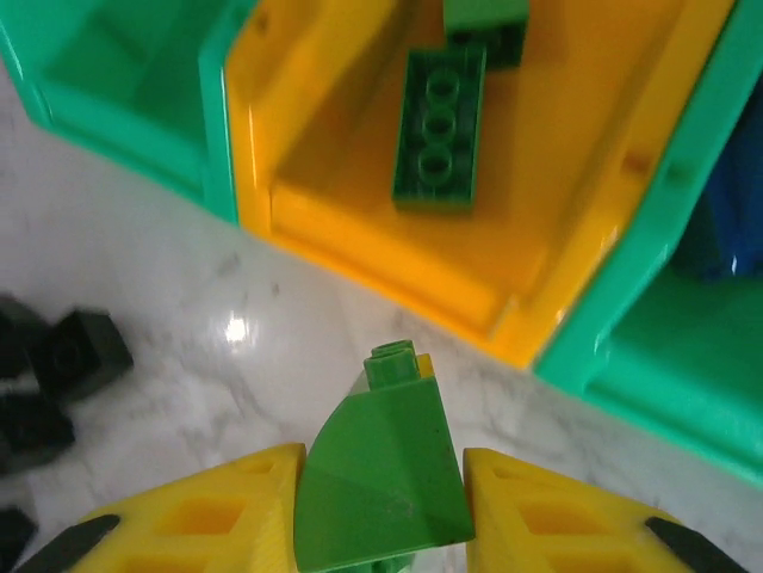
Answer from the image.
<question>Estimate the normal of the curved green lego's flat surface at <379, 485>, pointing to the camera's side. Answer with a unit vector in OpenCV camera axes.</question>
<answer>x=-0.07, y=-0.19, z=-0.98</answer>
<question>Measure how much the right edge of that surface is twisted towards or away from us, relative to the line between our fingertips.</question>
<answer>4° towards us.</answer>
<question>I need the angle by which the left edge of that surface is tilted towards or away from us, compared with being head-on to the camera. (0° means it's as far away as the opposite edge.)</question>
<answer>5° away from us.</answer>
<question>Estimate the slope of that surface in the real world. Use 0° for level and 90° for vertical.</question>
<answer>8°.</answer>
